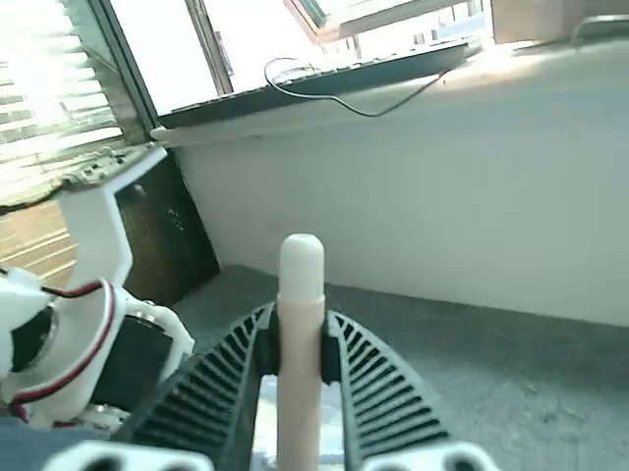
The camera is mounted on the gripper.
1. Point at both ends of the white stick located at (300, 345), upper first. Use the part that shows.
(301, 235) and (298, 470)
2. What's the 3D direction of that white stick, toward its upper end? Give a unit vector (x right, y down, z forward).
x=0.02, y=-0.99, z=-0.13
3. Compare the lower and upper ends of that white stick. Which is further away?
lower
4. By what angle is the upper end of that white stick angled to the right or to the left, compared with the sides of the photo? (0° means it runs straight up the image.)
right by 1°
